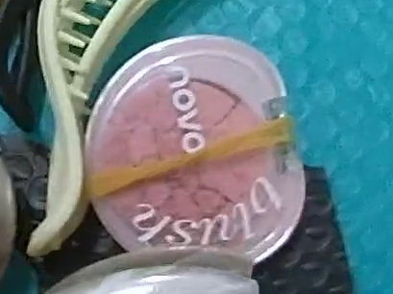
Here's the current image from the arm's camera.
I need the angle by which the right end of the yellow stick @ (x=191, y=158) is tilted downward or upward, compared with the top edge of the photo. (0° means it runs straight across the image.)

16° up

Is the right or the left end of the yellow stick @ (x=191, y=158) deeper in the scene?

right

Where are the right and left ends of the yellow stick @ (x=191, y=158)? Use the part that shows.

(x=293, y=127) and (x=87, y=188)

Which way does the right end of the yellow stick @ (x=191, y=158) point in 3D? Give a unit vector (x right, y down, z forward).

[0.95, -0.27, 0.18]

